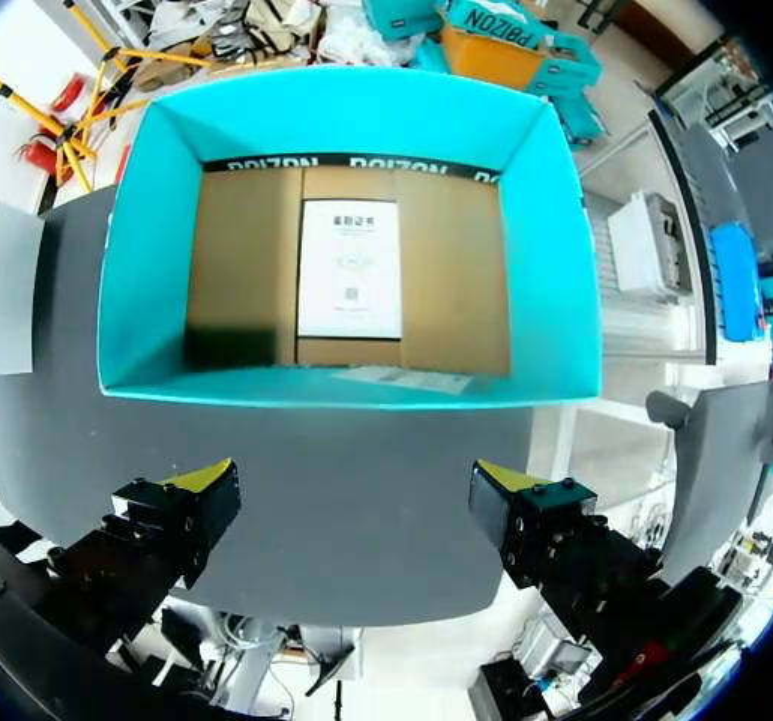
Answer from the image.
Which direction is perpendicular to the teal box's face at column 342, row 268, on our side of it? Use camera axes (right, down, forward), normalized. x=0.09, y=0.04, z=-1.00
